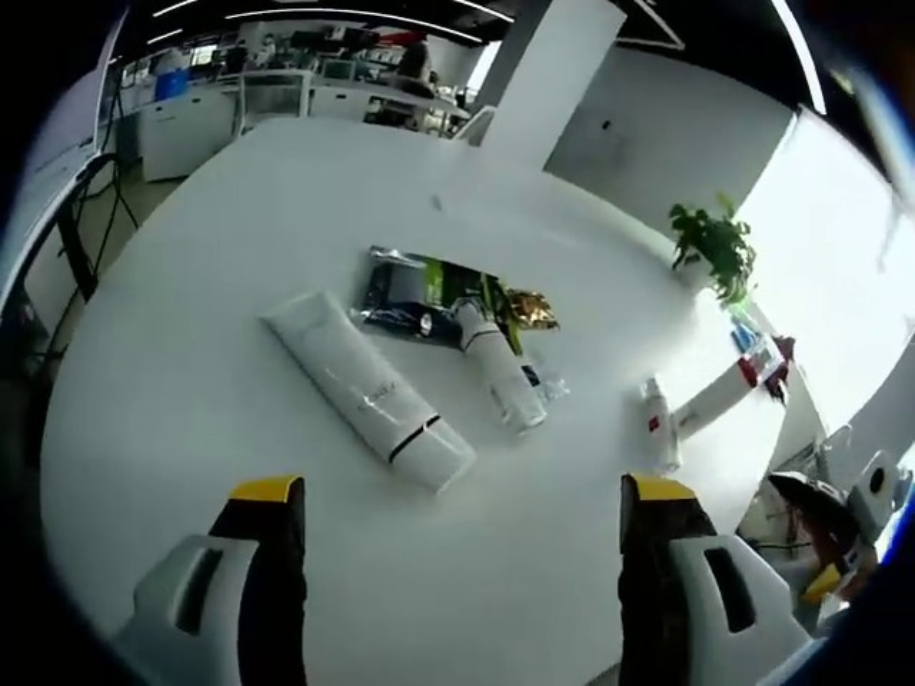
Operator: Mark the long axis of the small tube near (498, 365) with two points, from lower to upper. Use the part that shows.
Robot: (534, 427) and (461, 303)
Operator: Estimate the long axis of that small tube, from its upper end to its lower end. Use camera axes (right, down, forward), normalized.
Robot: x=0.42, y=0.78, z=-0.47
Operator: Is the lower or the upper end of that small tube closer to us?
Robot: Lower
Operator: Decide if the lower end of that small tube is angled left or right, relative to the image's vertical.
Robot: Right
